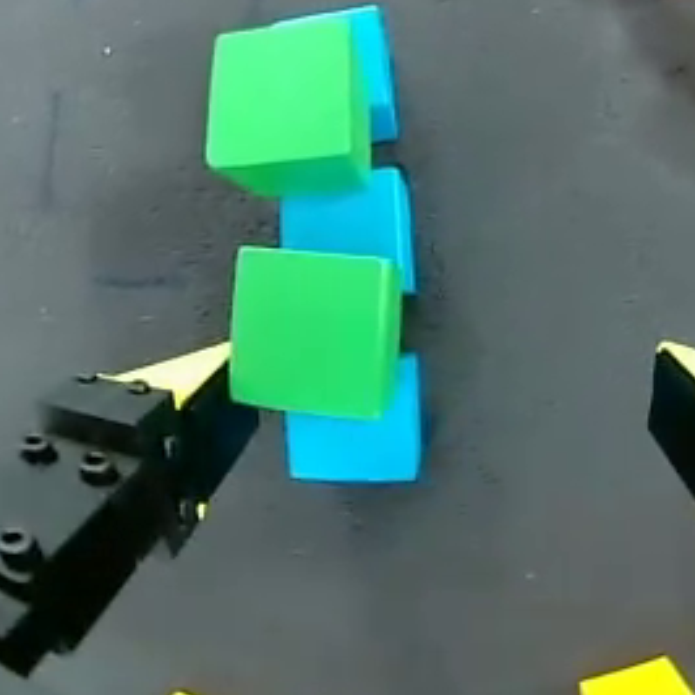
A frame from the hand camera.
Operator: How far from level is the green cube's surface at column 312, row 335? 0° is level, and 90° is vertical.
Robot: 1°.
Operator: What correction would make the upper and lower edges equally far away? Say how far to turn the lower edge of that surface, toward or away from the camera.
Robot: Turn it toward the camera by 1°.
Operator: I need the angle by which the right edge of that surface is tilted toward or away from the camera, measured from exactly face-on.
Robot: Toward the camera by 15°.
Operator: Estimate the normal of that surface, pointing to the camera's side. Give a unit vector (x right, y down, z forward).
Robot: x=-0.20, y=0.04, z=-0.98
